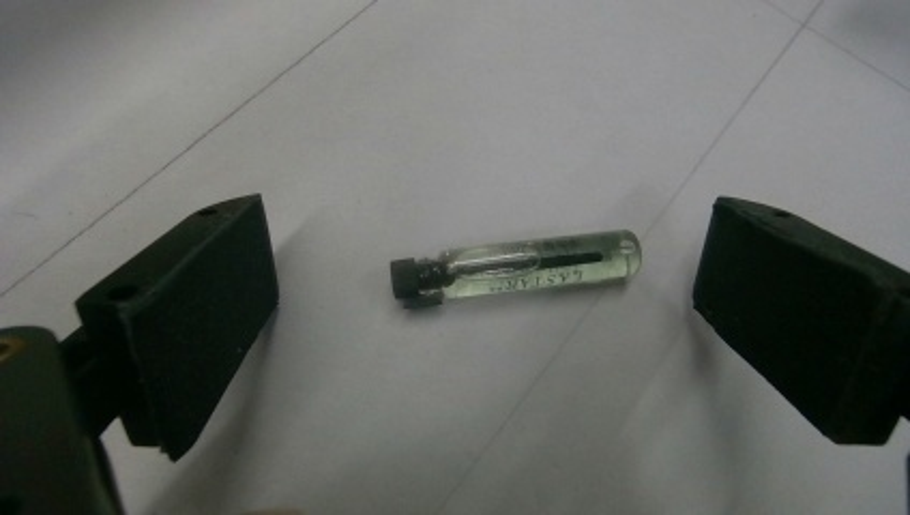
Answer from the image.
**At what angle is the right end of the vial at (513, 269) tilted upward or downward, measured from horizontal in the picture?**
8° upward

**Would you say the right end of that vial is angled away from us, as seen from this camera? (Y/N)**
Y

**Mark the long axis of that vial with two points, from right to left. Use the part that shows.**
(641, 250) and (392, 286)

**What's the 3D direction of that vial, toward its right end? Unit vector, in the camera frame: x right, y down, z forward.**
x=0.98, y=-0.14, z=0.11

